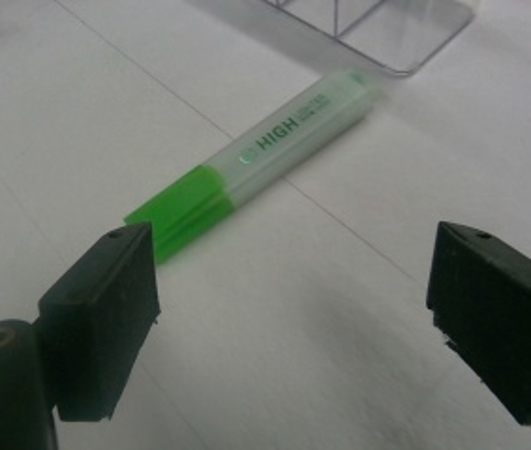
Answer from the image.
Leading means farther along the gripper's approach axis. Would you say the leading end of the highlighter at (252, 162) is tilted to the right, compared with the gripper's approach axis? Yes
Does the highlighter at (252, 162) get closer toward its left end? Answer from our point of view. Yes
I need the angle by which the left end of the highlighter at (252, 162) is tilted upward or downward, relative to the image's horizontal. 36° down
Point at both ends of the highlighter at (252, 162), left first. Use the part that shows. (140, 243) and (369, 78)
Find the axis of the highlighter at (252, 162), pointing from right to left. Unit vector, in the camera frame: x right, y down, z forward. (-0.79, 0.59, -0.18)
